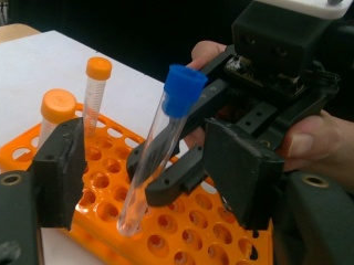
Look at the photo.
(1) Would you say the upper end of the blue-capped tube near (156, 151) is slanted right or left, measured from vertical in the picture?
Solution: Right.
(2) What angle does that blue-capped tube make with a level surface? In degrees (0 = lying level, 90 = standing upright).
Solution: 85 deg.
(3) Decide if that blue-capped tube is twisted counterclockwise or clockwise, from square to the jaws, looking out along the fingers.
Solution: Clockwise.
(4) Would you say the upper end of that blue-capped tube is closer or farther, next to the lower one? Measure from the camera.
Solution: Closer.
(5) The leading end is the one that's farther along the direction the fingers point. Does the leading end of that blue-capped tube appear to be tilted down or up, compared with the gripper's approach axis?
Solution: Down.
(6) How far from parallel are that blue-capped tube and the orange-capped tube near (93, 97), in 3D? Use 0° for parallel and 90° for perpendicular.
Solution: 9 deg.
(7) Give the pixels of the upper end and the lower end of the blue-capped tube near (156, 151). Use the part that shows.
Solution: (190, 68) and (122, 234)
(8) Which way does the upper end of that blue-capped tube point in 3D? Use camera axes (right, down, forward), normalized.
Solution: [0.35, -0.80, -0.50]
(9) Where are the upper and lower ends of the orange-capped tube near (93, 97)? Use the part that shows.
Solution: (100, 57) and (87, 136)
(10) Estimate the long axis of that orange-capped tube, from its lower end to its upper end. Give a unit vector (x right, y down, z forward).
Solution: [0.36, -0.70, -0.62]
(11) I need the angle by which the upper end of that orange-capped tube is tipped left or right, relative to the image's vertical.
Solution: 9 deg right.
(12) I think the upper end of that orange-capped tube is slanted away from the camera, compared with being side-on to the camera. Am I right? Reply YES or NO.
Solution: NO
